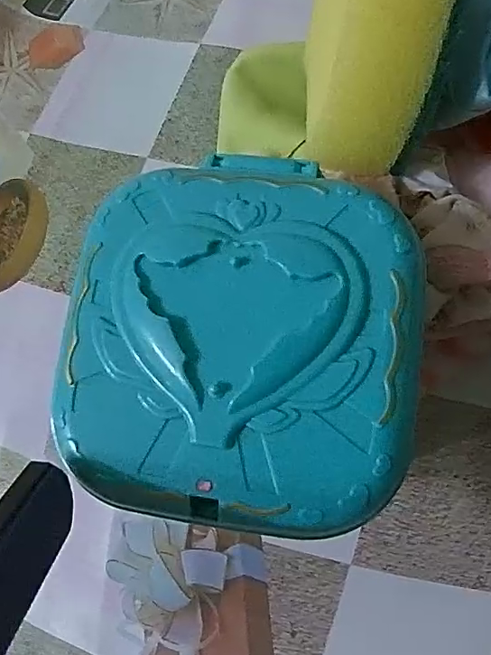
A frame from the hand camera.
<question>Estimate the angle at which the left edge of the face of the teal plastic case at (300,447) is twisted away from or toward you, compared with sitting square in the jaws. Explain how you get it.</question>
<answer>Normal (right, down, forward): [-0.15, -0.16, -0.98]
Line between the fingertips: [1.00, 0.01, -0.09]
Result: away from me by 3°</answer>
